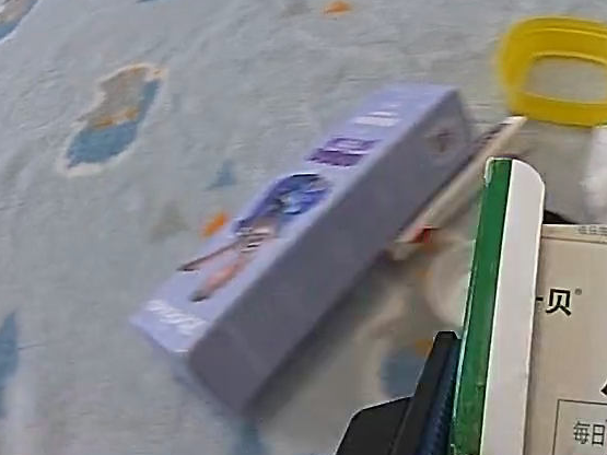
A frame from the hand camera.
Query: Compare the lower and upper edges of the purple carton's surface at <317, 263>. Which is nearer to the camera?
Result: Upper.
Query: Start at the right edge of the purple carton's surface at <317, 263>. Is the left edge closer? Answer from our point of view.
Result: Yep.
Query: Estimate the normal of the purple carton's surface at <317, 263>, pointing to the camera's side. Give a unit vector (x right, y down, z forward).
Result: x=0.56, y=0.14, z=-0.82
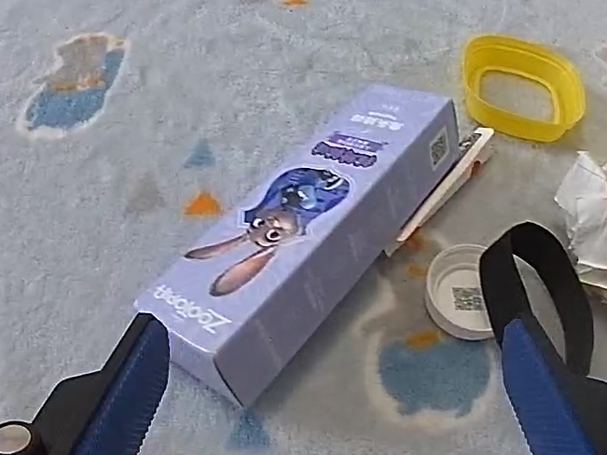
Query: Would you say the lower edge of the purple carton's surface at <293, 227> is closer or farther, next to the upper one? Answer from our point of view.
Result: Closer.
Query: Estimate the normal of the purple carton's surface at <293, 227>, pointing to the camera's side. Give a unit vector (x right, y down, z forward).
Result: x=-0.23, y=-0.72, z=-0.65
